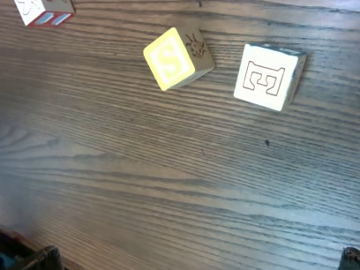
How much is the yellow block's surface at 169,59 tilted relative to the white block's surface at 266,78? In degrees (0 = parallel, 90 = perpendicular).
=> 1 deg
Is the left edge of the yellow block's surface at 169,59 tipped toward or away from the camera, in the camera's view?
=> away
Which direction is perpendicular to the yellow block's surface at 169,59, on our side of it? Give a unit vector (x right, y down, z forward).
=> (-0.51, 0.29, -0.81)
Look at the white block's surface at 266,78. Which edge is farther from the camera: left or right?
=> left
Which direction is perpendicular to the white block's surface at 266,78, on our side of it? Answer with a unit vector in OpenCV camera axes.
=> (-0.52, 0.28, -0.81)
